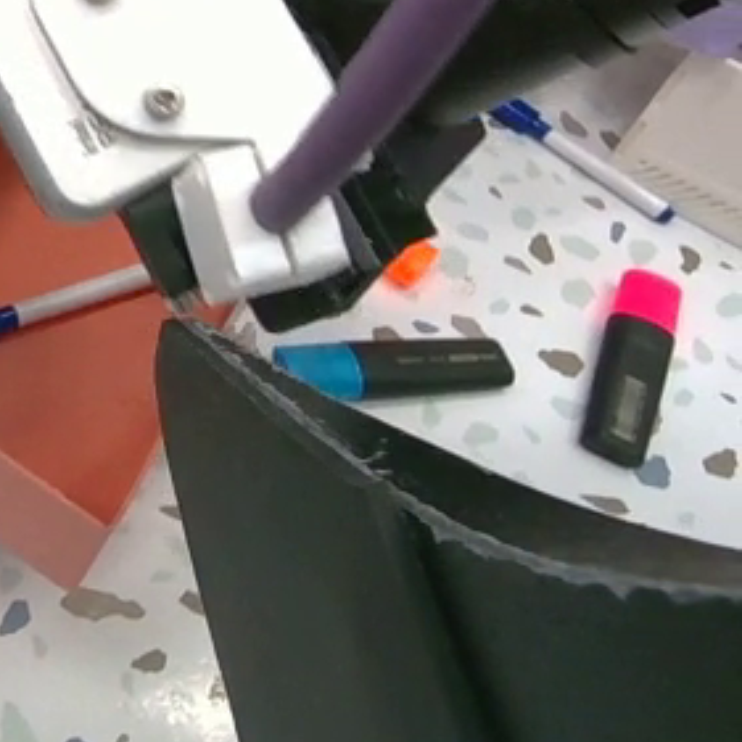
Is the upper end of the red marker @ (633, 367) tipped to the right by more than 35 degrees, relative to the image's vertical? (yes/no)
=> No.
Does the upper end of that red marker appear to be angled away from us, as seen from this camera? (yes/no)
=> Yes.
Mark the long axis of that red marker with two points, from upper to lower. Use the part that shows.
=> (655, 273) and (610, 462)
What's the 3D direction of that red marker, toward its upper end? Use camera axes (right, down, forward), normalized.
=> [0.31, -0.75, 0.58]
